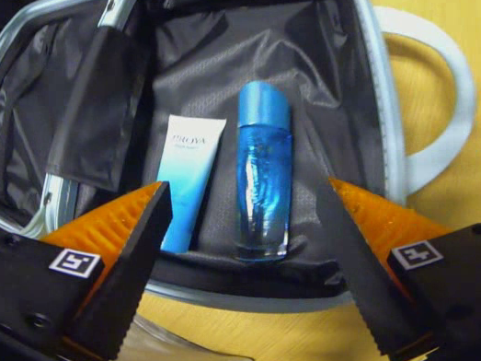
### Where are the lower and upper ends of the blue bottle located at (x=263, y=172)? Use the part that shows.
(x=261, y=261) and (x=263, y=81)

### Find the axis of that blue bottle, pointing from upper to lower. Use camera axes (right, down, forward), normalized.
(-0.02, 1.00, -0.03)

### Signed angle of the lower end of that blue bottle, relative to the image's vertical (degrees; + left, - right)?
1

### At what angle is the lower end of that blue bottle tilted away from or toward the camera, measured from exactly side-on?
4 deg toward the camera

